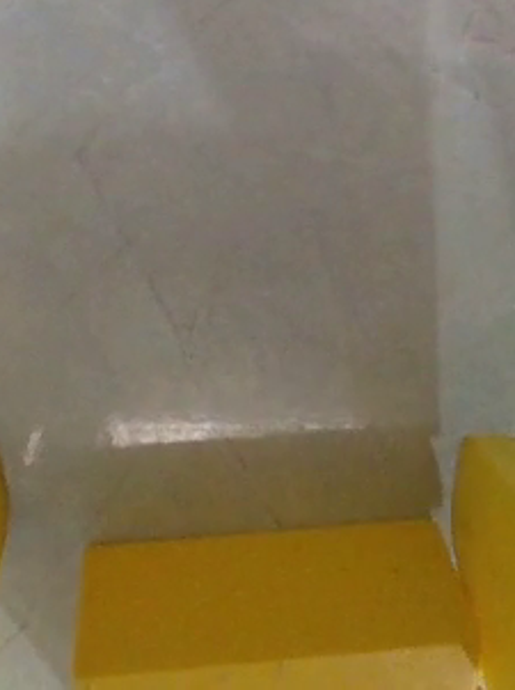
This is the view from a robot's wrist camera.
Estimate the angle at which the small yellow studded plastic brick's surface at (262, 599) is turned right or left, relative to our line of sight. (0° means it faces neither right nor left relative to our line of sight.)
Left by 1 degree
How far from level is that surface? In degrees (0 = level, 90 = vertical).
89 degrees
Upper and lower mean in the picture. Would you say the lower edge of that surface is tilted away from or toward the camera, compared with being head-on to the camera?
Toward
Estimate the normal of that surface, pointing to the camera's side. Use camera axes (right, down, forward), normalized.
[-0.02, -0.84, -0.54]
